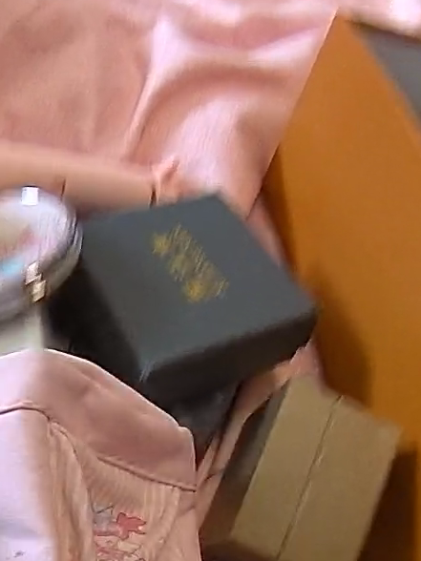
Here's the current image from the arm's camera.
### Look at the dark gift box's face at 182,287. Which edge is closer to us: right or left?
Left

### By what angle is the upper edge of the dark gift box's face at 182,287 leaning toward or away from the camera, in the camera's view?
42° away

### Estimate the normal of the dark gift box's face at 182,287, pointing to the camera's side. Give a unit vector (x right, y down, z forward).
(0.23, -0.66, -0.71)

